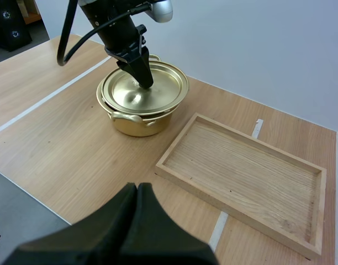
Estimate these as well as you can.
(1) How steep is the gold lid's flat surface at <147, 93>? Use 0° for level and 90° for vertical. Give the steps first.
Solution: Normal (right, down, forward): [0.05, -0.66, -0.75]
Up: [0.06, -0.66, -0.75]
Result: 1°
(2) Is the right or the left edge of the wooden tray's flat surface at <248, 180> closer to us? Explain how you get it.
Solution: Normal (right, down, forward): [0.08, -0.67, -0.74]
Result: The left edge
